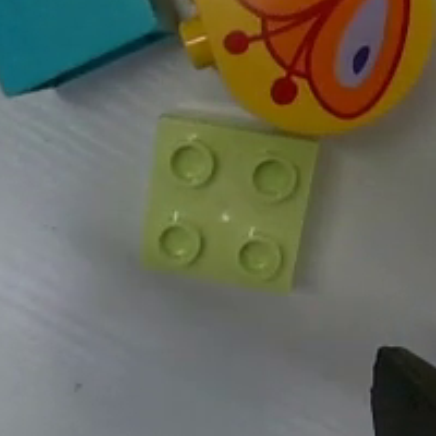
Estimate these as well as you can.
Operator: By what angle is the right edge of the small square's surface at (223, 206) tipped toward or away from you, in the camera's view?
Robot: 3 degrees toward
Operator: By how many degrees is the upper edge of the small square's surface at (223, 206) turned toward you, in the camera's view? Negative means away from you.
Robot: 15
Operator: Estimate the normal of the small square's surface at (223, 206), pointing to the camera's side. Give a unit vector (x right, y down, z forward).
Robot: [-0.06, 0.27, -0.96]
